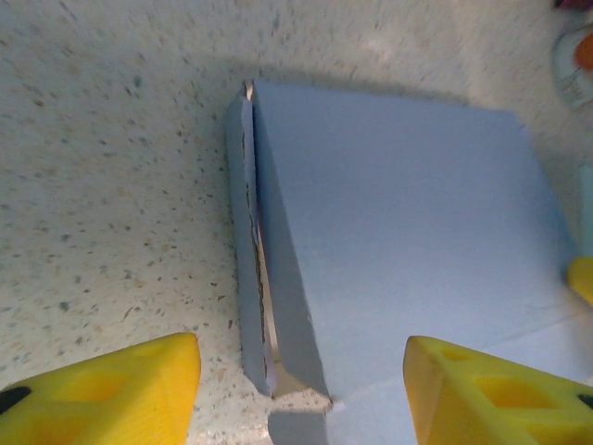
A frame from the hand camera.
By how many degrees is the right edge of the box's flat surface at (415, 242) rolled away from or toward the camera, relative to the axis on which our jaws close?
Away from the camera by 25 degrees.
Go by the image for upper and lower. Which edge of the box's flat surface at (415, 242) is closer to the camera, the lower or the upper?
The lower edge.
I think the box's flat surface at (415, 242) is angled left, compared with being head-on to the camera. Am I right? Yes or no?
No.
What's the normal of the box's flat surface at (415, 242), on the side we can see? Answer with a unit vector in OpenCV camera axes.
x=0.40, y=-0.35, z=-0.85
